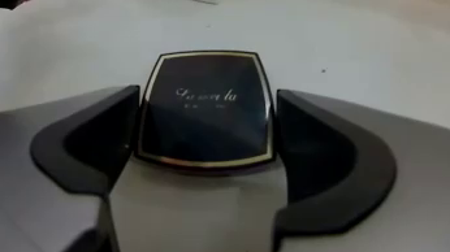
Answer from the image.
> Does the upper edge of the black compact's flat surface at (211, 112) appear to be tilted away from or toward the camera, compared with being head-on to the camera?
away
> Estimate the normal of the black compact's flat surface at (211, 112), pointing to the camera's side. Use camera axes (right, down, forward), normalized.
x=-0.01, y=-0.32, z=-0.95
